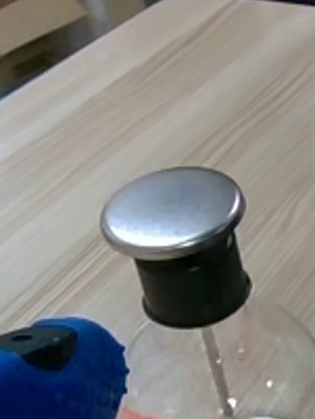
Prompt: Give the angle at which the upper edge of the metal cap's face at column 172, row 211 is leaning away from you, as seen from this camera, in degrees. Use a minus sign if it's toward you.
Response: 54

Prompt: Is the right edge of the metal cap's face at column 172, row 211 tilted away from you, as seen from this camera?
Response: no

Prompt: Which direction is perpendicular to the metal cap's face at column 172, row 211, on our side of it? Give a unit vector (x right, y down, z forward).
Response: [-0.20, -0.79, -0.58]

